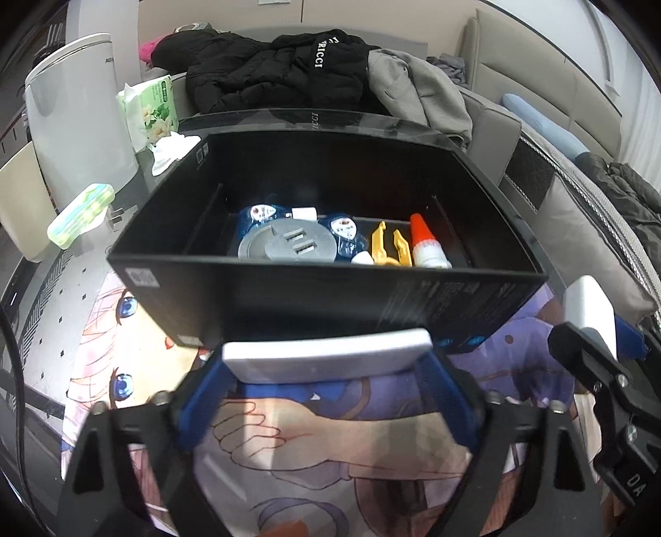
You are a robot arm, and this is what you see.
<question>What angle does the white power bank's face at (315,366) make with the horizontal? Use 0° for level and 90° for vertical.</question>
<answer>88°</answer>
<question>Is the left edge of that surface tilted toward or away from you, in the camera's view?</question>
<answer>toward me</answer>
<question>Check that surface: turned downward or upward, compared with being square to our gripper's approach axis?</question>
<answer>downward</answer>
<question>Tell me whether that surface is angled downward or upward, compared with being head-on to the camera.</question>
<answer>downward</answer>
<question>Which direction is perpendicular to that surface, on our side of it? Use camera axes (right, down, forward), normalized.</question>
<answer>(0.11, 0.73, -0.68)</answer>
